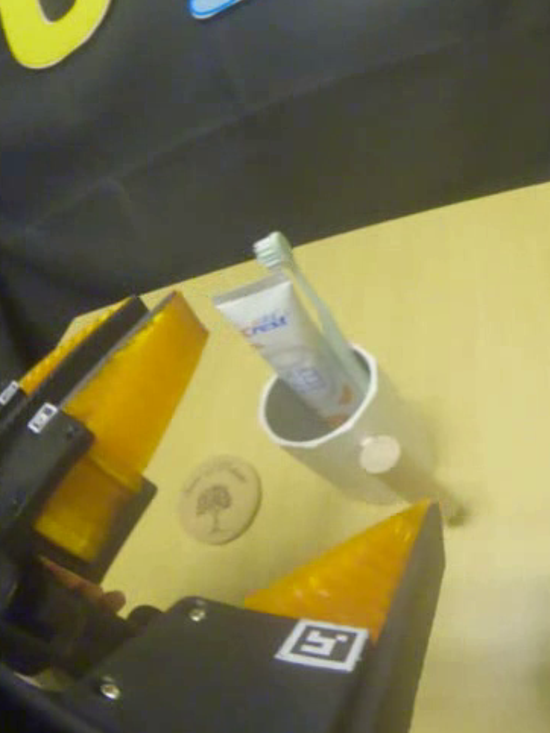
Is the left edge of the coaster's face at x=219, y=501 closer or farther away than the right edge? Farther away.
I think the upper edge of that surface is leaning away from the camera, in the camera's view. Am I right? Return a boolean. True
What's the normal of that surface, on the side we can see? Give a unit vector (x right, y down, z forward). x=-0.53, y=-0.58, z=-0.62
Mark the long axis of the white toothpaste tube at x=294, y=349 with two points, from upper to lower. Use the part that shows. x=243, y=279 and x=350, y=417
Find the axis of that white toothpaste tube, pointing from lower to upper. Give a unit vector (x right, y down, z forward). x=-0.52, y=-0.68, z=-0.52
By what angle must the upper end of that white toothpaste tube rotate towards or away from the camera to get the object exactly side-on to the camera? Turn it 32° away from the camera.
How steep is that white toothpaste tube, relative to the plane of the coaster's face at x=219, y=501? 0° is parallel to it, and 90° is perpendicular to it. 82°.
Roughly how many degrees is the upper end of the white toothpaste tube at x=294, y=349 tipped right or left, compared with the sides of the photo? 38° left.
